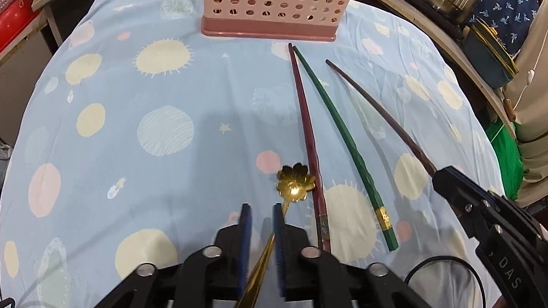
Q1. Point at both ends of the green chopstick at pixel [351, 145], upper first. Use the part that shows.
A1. [293, 46] and [394, 250]

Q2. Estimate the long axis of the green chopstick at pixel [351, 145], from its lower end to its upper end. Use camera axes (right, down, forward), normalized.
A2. [-0.32, -0.87, 0.38]

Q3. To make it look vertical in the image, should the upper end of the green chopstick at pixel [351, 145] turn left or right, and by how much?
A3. turn it right by 26 degrees

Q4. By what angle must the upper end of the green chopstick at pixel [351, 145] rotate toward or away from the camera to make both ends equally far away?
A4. turn it toward the camera by 22 degrees

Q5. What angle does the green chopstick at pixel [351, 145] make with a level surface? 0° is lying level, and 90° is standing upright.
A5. 0 degrees

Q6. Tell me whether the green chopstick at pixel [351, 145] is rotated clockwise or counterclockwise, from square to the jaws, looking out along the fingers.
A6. counterclockwise

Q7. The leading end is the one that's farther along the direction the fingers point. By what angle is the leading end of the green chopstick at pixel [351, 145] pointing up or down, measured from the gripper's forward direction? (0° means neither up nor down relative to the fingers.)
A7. up by 49 degrees

